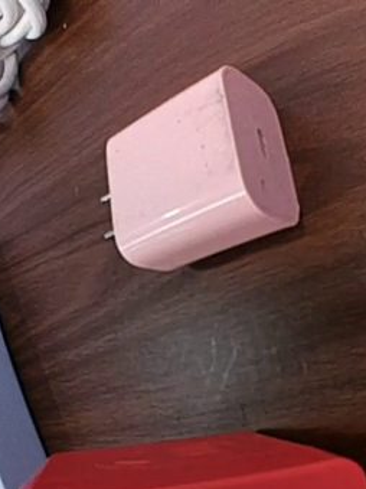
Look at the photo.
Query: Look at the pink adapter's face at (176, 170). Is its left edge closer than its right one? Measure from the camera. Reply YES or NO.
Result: NO
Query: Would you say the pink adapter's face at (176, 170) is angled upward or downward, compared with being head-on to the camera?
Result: Upward.
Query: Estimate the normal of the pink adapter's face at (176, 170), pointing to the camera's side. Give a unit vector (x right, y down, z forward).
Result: [-0.65, -0.14, -0.75]
